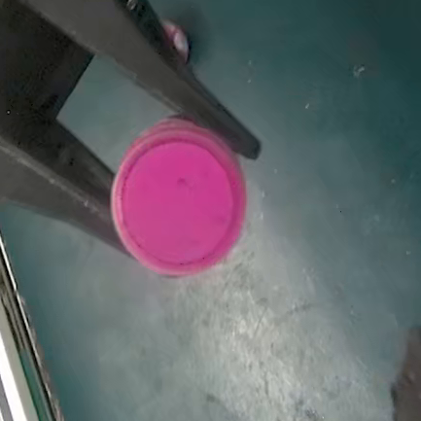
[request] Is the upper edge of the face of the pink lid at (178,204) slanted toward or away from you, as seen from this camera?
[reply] Toward me
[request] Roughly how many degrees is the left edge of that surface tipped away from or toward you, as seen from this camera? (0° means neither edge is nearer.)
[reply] 0 degrees
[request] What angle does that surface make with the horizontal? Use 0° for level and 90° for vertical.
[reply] 31 degrees
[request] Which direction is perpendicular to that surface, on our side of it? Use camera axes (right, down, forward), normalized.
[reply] [0.04, 0.23, -0.97]
